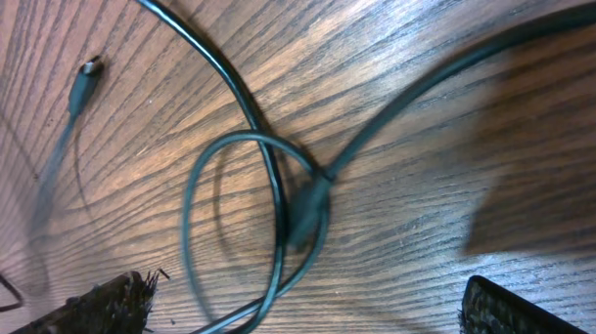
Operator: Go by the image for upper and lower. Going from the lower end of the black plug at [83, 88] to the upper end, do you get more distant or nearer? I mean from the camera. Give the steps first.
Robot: Ends: upper [98, 56]; lower [69, 121]
Axis, lower to upper (right, down, forward): x=0.66, y=-0.45, z=-0.60
Result: Nearer
